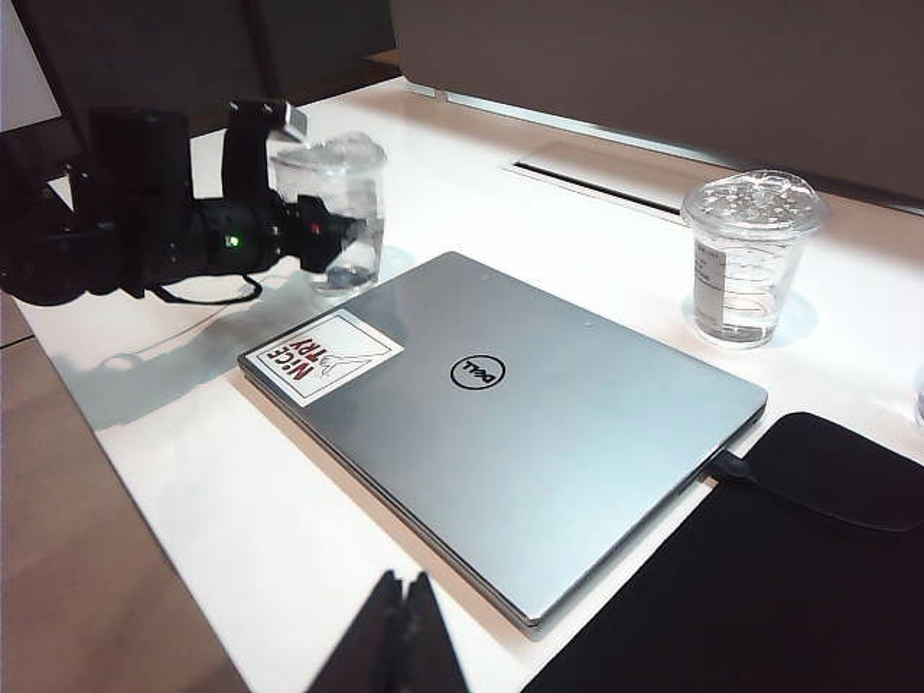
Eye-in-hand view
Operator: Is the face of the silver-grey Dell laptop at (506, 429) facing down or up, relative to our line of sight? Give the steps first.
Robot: Normal (right, down, forward): [-0.09, -0.80, -0.59]
Result: Up.
